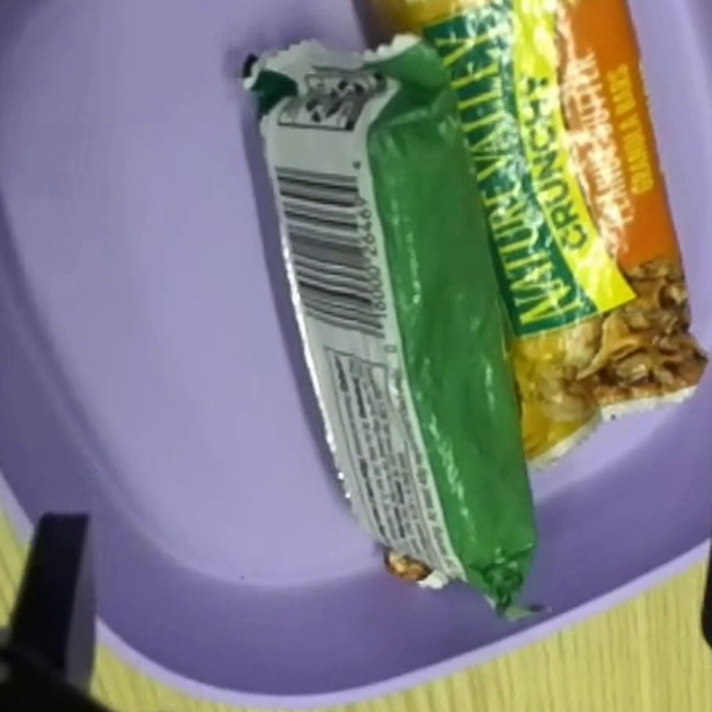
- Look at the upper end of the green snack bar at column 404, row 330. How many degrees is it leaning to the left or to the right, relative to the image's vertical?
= 14° left.
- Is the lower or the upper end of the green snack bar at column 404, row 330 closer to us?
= Upper.
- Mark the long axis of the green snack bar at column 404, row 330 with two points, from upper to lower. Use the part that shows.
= column 333, row 32 and column 474, row 621
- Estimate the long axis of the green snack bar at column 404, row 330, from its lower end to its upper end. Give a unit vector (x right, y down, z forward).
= [-0.24, -0.90, -0.36]
